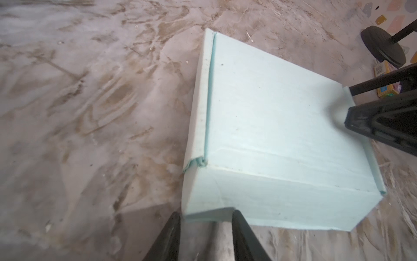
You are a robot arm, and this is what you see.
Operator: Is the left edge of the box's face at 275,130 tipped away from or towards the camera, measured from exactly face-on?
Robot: Towards the camera.
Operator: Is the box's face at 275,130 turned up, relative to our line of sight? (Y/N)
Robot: Y
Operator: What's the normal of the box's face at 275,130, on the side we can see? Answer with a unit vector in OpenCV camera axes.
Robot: x=0.31, y=-0.41, z=-0.86
